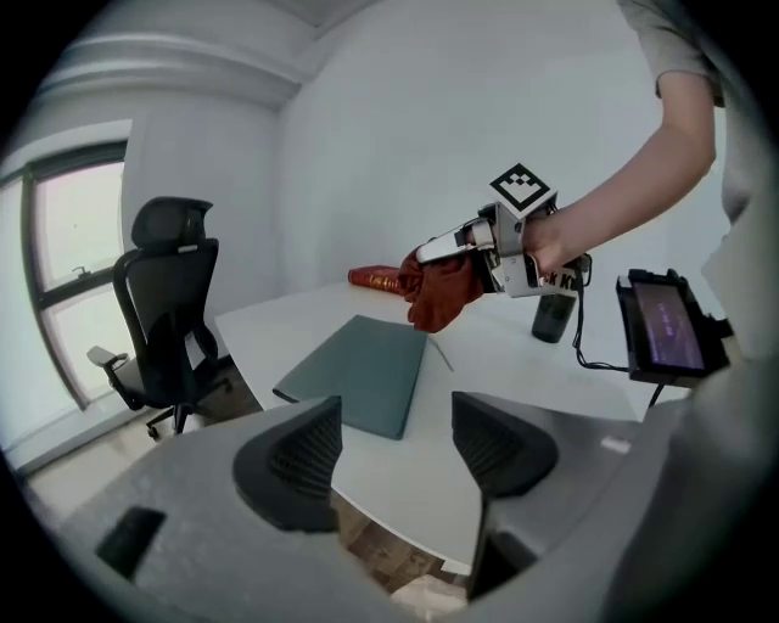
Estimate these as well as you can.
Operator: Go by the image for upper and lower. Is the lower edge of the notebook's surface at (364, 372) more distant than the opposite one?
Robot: no
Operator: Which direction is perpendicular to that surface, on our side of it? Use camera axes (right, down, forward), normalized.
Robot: (0.05, -0.91, -0.41)
